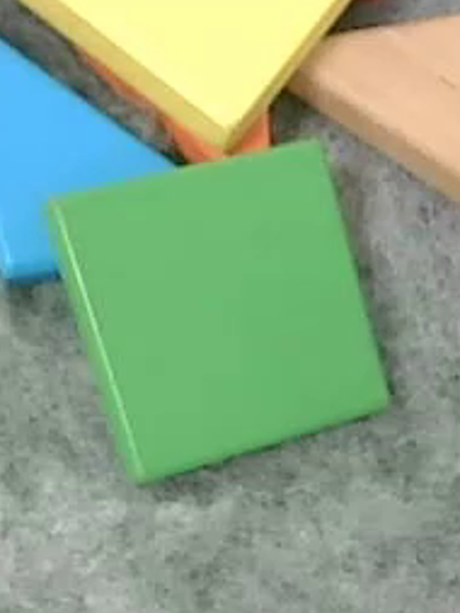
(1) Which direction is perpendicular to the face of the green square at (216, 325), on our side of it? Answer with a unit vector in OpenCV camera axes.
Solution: x=0.06, y=-0.26, z=-0.96
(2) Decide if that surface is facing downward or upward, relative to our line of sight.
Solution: Upward.
